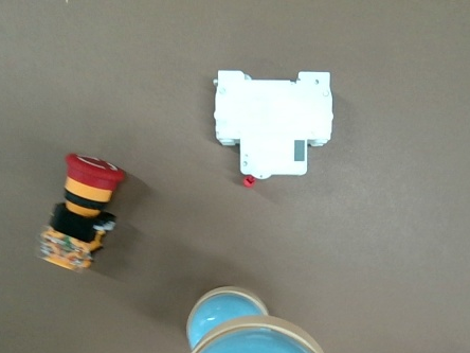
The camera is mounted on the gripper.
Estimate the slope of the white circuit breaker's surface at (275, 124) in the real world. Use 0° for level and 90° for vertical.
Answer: 1 degree.
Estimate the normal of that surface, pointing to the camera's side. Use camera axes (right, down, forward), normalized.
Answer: x=-0.06, y=-0.01, z=-1.00
